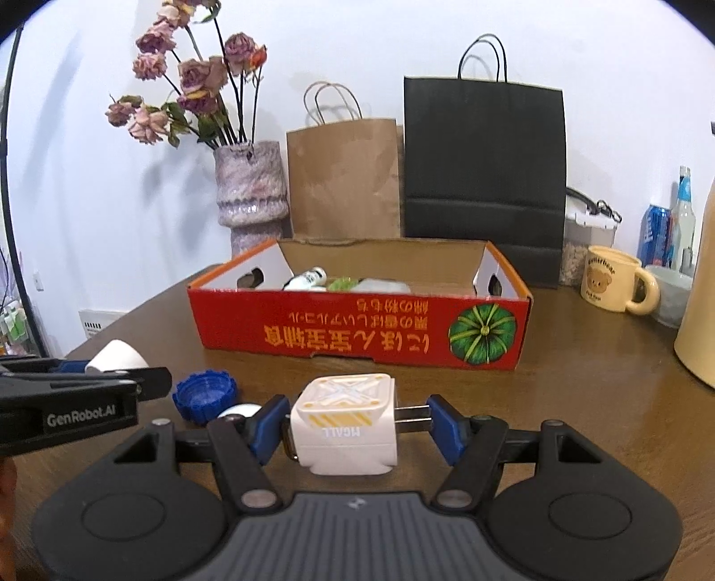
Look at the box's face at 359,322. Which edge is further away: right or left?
Left.
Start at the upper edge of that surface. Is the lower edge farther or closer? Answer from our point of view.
Farther.
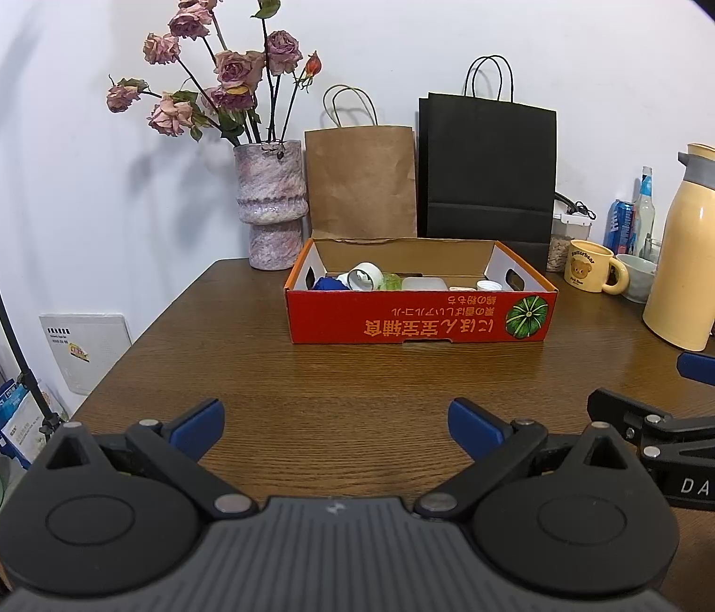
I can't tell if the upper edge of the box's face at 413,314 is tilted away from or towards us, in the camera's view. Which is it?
Towards.
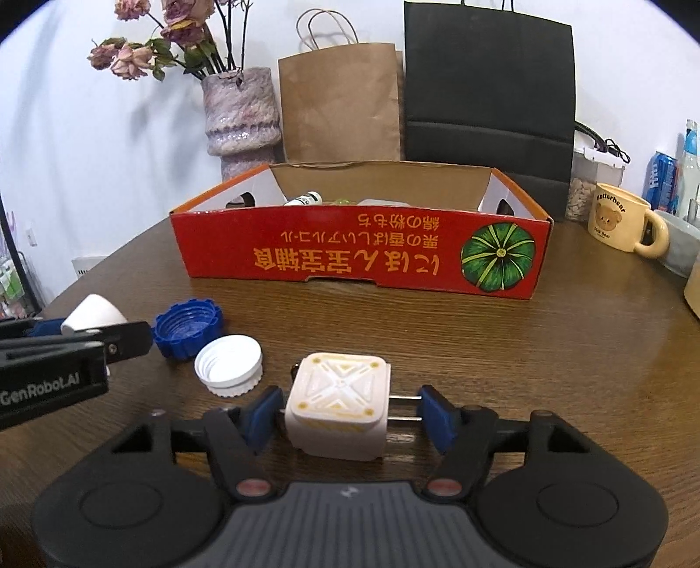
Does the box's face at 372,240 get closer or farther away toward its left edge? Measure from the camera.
Farther away.
